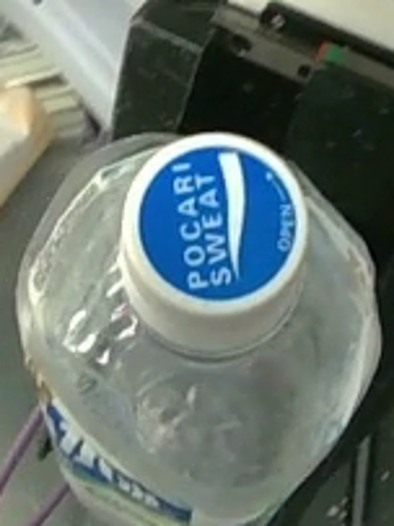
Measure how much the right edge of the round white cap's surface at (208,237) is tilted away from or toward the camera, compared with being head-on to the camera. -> Toward by 5 deg
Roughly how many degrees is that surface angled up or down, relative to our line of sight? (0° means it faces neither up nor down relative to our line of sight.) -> Up by 9 deg
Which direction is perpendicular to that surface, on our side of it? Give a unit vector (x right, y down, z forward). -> (-0.09, -0.14, -0.99)
